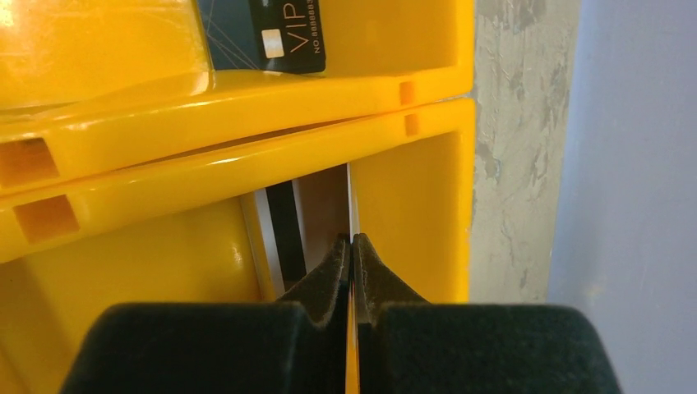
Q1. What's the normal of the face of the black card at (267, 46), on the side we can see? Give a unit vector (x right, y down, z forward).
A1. (0.49, 0.18, -0.85)

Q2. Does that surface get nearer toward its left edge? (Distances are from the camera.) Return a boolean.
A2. True

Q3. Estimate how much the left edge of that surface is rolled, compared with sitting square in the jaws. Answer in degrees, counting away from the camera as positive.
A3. -30

